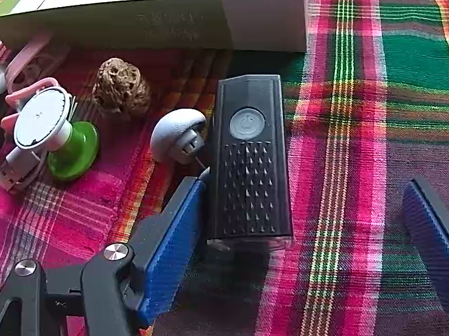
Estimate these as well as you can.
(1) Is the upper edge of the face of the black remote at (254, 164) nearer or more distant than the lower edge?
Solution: More distant
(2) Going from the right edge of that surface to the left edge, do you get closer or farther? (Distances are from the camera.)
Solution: Farther
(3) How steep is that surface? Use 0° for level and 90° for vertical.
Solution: 1°
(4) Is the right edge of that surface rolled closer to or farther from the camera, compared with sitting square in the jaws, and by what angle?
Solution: Closer by 3°
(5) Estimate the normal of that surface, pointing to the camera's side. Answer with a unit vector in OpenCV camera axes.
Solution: (-0.25, -0.42, -0.87)
